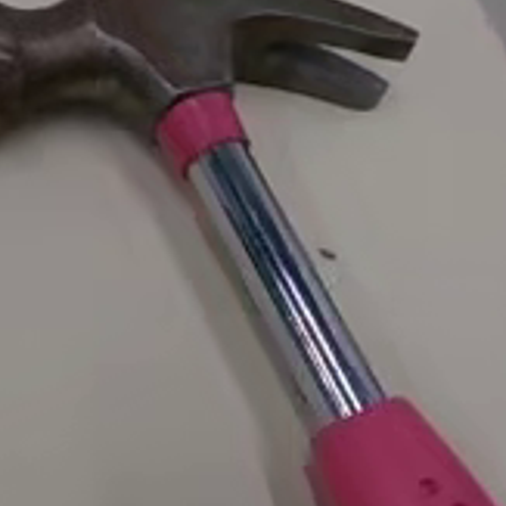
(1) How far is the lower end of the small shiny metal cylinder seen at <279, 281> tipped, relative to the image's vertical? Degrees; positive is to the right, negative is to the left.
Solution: 27
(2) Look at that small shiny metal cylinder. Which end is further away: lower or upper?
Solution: The upper end
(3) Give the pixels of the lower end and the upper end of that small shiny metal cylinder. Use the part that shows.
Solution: <348, 416> and <210, 149>
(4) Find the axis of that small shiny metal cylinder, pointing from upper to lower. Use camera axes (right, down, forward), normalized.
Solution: x=0.43, y=0.84, z=-0.33
